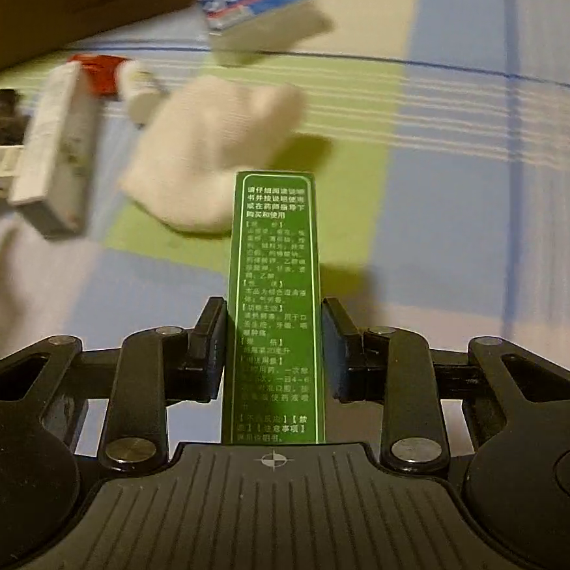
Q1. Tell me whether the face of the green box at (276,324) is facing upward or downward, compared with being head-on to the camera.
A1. up

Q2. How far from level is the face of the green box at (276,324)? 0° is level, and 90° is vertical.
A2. 10 degrees

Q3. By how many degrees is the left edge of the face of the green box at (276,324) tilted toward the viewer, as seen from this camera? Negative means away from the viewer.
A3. 0

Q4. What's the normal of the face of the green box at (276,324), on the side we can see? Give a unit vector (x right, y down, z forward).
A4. (0.02, -0.42, -0.91)

